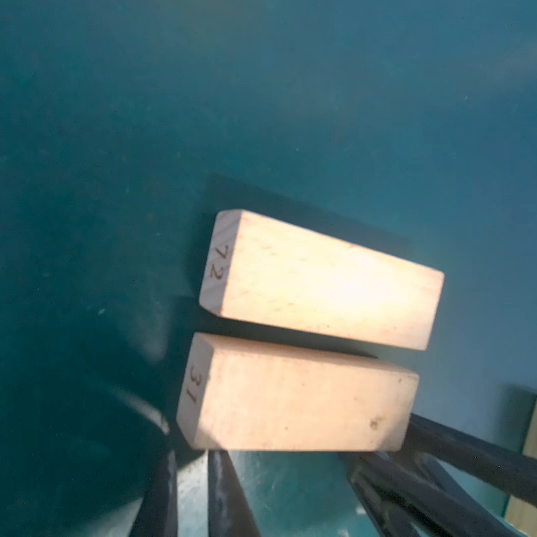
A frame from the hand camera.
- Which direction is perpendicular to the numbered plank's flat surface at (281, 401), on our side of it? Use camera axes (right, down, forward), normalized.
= x=0.50, y=0.13, z=-0.86
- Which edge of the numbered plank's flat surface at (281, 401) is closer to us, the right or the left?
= Left
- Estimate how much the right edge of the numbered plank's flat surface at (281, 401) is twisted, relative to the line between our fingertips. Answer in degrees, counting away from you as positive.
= 17
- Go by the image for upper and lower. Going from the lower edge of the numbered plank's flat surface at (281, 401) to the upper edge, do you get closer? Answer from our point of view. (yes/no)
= Yes
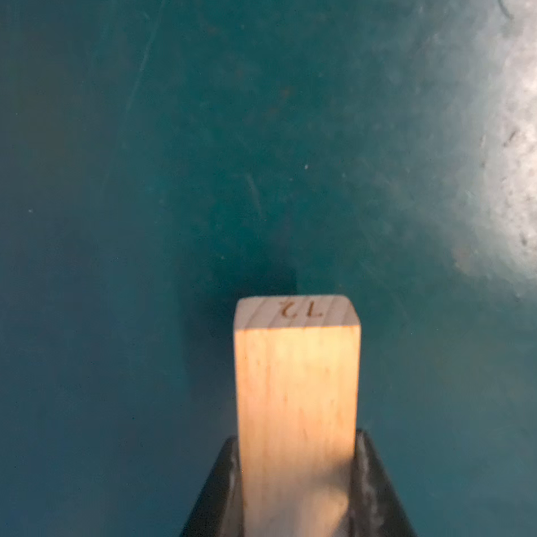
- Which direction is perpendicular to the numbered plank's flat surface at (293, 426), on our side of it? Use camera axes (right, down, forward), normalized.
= x=-0.05, y=0.30, z=-0.95
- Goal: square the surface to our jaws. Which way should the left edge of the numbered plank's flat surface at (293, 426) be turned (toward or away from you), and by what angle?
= 0 degrees
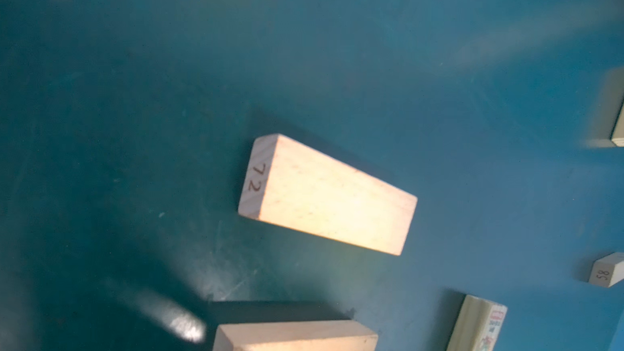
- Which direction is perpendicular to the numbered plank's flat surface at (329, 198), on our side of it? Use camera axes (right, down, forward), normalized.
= x=0.66, y=0.03, z=-0.75
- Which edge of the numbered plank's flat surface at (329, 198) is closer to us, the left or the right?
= Left
